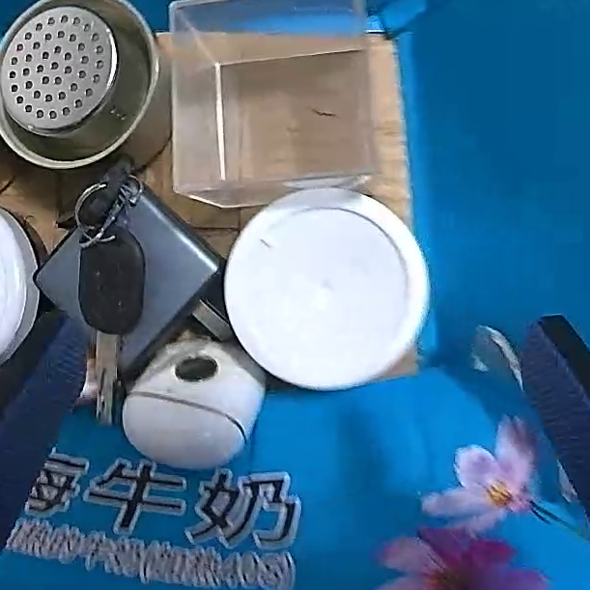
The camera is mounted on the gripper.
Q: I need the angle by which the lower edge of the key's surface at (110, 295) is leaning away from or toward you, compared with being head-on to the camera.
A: away from me by 5 degrees
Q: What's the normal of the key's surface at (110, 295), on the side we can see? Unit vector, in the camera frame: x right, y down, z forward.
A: [-0.05, 0.08, -1.00]
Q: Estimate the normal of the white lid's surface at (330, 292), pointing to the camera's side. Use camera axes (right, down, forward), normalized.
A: [-0.09, 0.01, -1.00]
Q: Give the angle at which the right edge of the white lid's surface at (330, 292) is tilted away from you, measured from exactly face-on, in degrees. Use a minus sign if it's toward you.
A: -2
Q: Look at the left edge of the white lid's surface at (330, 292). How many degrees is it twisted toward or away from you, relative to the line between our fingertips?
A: away from me by 5 degrees
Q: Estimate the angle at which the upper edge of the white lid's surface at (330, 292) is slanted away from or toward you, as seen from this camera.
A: 0 degrees
